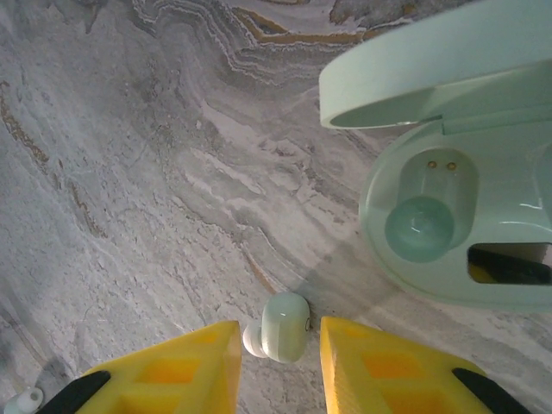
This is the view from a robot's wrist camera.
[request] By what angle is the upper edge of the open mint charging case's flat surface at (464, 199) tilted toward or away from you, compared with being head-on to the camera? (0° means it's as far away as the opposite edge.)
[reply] Toward by 3 degrees
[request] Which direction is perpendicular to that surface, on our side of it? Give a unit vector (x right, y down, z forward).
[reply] x=-0.49, y=0.07, z=-0.87
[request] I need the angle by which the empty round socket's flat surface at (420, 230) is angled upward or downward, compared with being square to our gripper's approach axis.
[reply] Up by 21 degrees
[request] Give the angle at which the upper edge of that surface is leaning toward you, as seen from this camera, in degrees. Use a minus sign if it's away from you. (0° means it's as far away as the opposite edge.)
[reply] 7
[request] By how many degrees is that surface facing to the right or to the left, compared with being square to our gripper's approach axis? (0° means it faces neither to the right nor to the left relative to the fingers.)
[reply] Left by 30 degrees
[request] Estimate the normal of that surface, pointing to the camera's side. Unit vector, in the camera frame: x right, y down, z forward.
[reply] x=-0.48, y=0.07, z=-0.87
